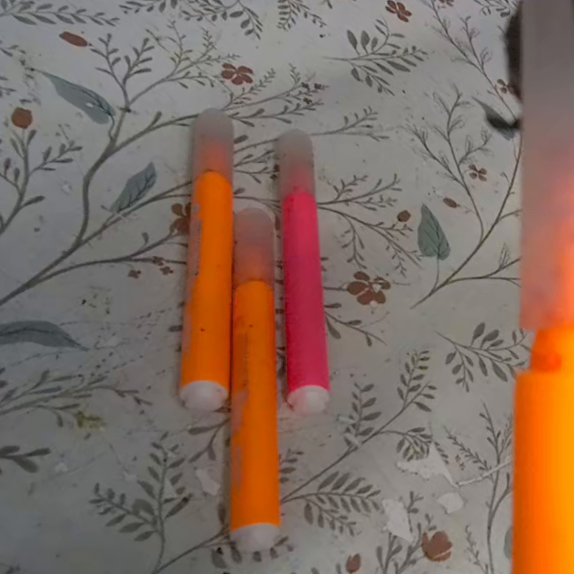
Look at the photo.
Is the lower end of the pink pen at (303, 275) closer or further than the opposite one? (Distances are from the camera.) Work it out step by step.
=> Ends: lower (311, 413); upper (293, 130)
Axis, upper to lower (right, down, forward): x=0.02, y=0.82, z=-0.57
Result: closer
